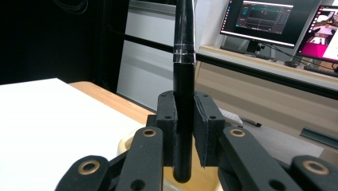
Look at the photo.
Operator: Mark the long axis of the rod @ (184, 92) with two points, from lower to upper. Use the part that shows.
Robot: (183, 182) and (185, 0)
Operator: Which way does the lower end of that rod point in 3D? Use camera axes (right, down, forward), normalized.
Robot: x=0.00, y=0.99, z=0.14
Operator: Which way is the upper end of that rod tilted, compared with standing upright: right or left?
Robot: Left
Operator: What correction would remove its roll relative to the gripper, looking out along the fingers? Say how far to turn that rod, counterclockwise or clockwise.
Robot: 0 deg
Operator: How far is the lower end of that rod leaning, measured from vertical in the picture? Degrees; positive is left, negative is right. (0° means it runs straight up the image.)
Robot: 1
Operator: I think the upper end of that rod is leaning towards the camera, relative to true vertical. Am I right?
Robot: No
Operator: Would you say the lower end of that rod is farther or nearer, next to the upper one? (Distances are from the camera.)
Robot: Farther
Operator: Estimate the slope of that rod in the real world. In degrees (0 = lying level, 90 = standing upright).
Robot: 73 deg
